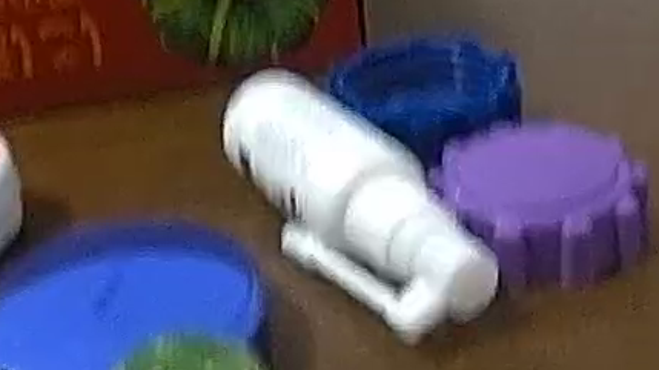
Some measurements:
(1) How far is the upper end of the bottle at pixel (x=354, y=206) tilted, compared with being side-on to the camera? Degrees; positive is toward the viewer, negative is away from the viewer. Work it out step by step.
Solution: Ends: upper (x=238, y=88); lower (x=468, y=326)
Axis, lower to upper (right, down, forward): [-0.49, -0.51, 0.71]
Result: -45
